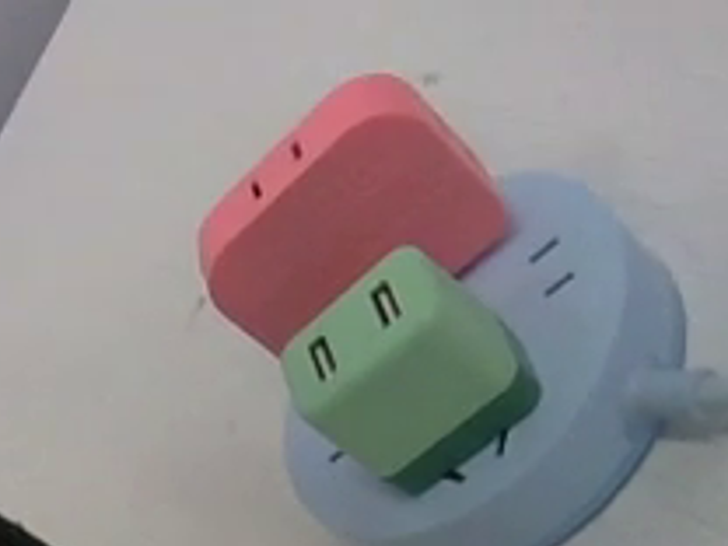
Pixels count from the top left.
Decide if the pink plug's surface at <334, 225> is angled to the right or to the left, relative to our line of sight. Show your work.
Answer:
Normal (right, down, forward): x=0.23, y=0.53, z=-0.81
Result: to the right
